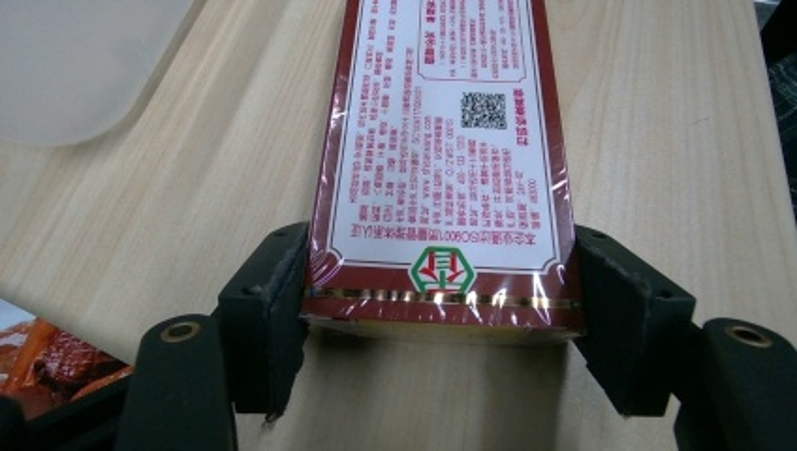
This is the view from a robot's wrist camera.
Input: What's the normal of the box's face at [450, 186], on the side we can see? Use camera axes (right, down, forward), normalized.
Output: (-0.01, -0.38, -0.92)
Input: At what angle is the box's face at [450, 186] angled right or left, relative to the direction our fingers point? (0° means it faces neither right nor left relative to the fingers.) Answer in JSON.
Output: {"direction": "left", "degrees": 1}
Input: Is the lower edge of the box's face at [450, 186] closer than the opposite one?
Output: Yes.
